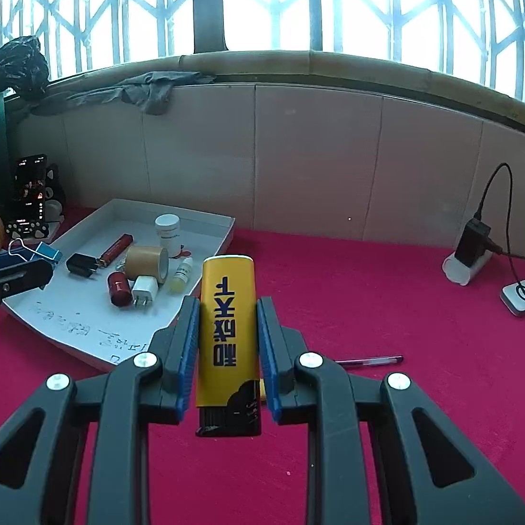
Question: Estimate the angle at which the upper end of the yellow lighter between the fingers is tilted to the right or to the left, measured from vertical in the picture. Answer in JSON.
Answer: {"direction": "left", "degrees": 1}

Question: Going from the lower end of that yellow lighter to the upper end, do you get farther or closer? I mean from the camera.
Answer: Farther.

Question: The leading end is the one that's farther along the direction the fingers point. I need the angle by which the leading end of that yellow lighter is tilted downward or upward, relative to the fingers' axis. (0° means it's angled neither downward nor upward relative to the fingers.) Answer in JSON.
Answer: {"direction": "up", "degrees": 39}

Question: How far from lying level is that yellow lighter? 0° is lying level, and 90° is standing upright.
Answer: 22°.

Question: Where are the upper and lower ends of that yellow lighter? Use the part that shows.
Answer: <228, 255> and <230, 437>

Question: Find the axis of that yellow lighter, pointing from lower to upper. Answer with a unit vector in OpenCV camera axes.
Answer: x=-0.07, y=-0.87, z=0.49

